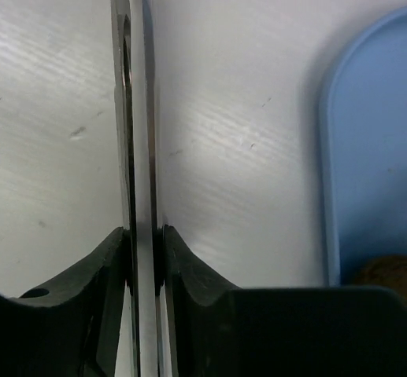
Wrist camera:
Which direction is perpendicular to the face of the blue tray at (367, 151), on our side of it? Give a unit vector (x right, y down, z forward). (0.14, 0.30, -0.94)
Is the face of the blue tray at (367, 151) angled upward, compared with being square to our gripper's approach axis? yes
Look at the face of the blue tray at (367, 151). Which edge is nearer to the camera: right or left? the left edge
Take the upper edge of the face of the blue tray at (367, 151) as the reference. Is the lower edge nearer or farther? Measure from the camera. farther
